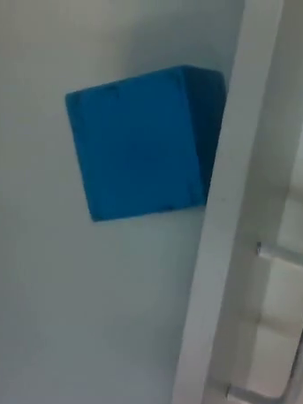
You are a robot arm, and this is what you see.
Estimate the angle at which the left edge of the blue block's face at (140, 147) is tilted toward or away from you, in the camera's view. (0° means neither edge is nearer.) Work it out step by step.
Normal (right, down, forward): x=-0.51, y=0.10, z=-0.85
Result: Away from me by 32 degrees

